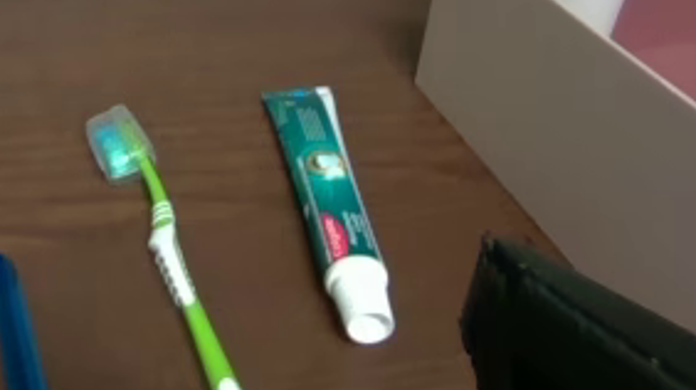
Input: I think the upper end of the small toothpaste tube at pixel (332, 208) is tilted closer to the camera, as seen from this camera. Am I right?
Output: no
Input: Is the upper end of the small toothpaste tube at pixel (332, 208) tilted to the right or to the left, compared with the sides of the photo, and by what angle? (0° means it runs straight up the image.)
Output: left by 18°
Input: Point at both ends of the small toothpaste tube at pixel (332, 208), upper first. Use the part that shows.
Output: (292, 86) and (375, 342)
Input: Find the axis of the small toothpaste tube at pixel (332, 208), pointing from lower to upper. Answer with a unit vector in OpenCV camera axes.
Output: [-0.22, -0.70, 0.68]
